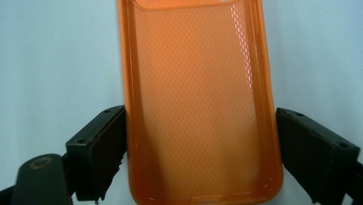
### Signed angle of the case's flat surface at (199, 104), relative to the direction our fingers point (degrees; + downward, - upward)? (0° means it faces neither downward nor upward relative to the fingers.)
-23

